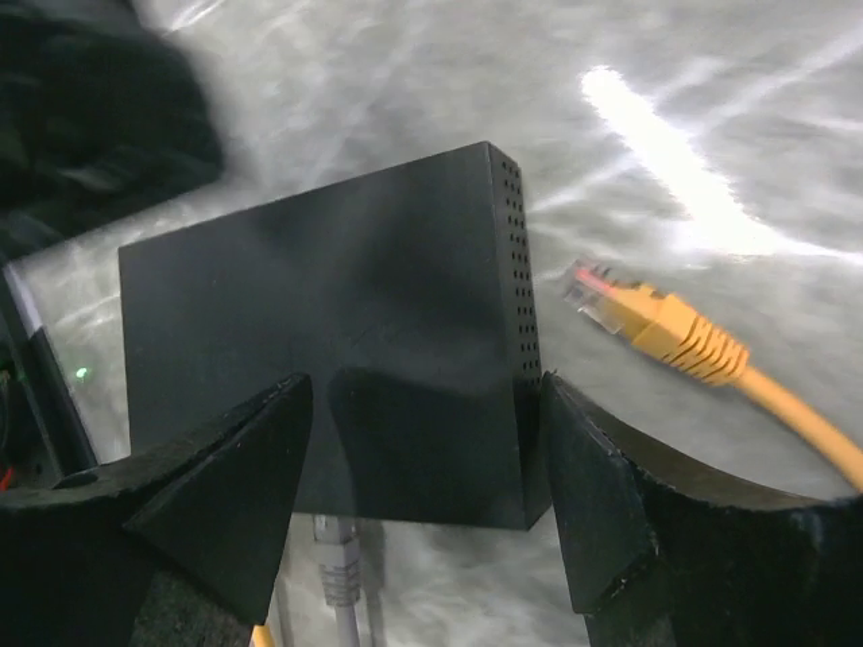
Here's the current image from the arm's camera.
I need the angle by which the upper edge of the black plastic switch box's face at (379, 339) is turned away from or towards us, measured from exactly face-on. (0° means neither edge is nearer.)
3° towards.
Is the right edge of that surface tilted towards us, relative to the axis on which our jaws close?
Yep.
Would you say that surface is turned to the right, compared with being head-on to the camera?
Nope.
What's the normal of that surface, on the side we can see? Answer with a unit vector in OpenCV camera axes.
x=-0.46, y=0.02, z=-0.89
